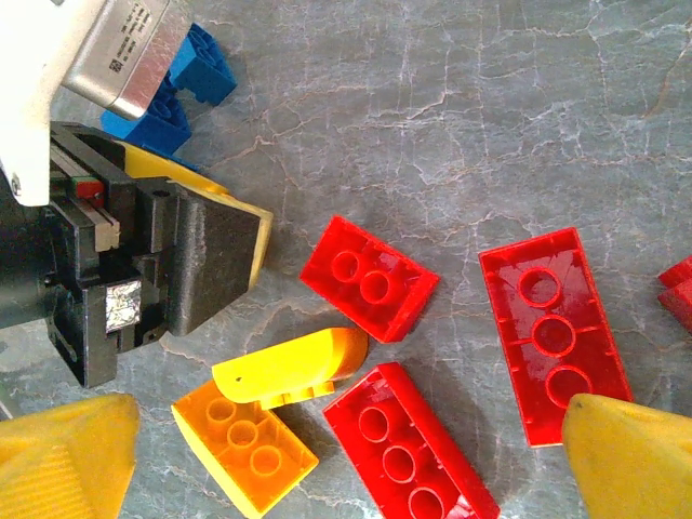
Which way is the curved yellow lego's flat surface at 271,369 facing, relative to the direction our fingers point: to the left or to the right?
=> left
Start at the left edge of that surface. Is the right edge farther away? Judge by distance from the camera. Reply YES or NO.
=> NO
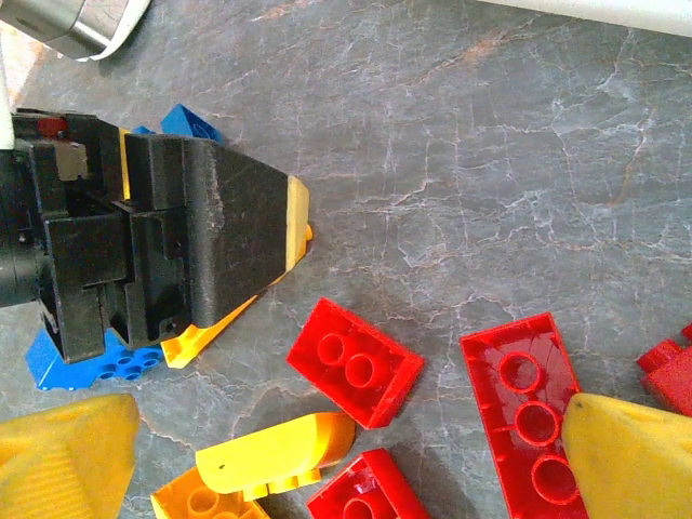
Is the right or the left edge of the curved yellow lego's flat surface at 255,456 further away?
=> left
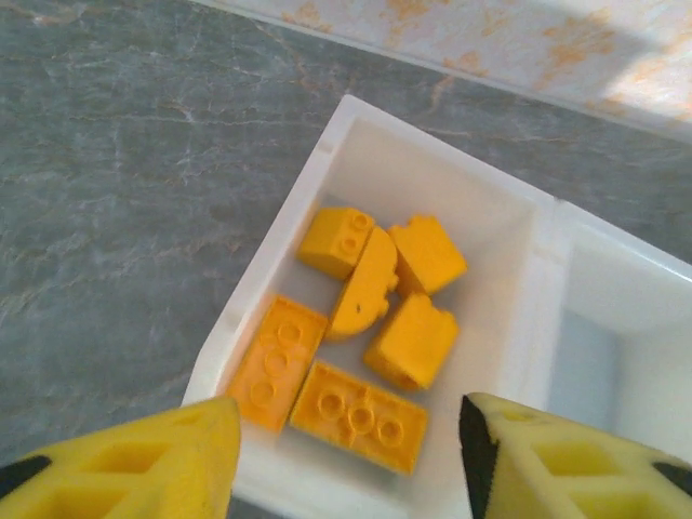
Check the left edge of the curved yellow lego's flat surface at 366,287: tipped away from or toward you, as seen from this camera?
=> toward
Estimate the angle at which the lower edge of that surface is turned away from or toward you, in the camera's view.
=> toward by 16°
